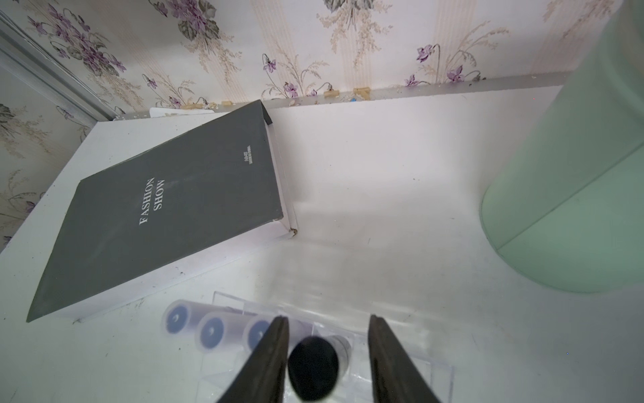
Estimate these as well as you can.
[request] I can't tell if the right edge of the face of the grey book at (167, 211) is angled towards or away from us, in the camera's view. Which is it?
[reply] towards
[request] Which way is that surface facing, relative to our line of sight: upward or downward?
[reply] up
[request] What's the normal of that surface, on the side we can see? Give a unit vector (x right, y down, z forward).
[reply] [-0.24, -0.47, -0.85]
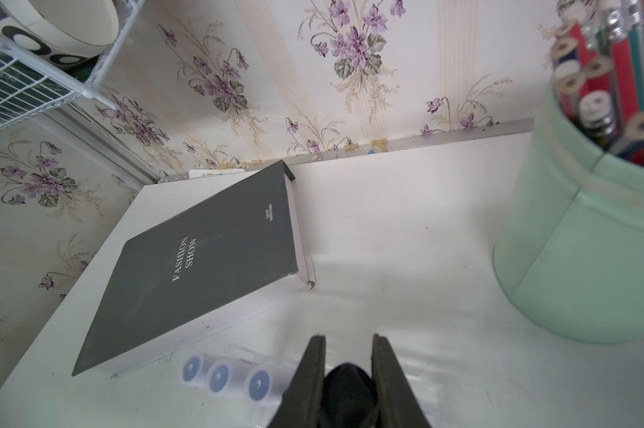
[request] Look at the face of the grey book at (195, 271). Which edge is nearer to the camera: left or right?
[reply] right
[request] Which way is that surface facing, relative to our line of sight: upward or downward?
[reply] up
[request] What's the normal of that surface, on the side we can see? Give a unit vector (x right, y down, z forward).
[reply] [-0.40, -0.55, -0.73]
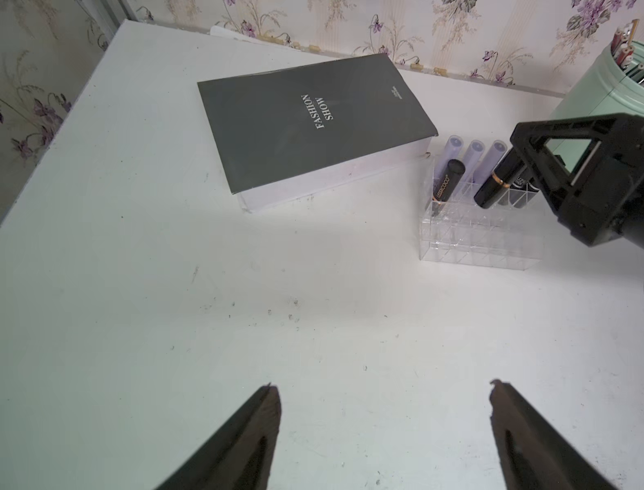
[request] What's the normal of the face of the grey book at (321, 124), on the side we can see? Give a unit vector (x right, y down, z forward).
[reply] [-0.04, -0.42, -0.91]
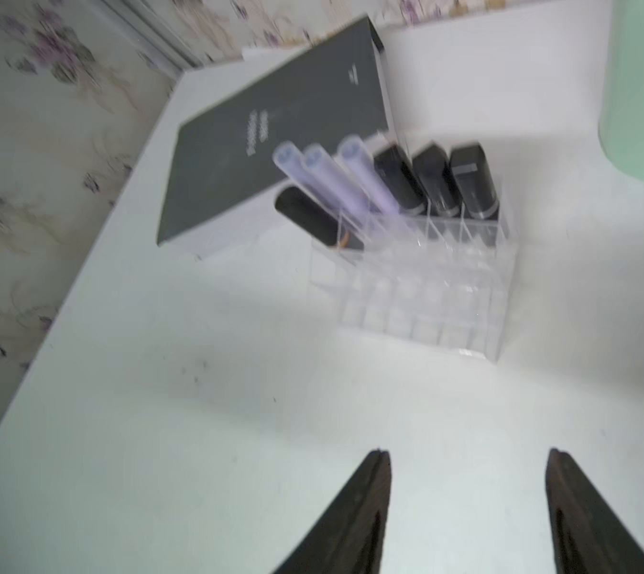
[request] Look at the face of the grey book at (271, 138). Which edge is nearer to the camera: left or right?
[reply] right
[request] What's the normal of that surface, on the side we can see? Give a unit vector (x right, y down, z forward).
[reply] [-0.63, -0.33, -0.70]
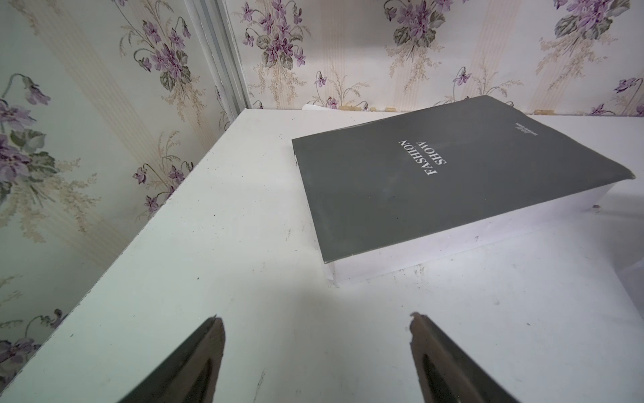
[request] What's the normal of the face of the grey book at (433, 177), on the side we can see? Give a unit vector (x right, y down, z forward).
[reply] [-0.09, -0.69, -0.72]
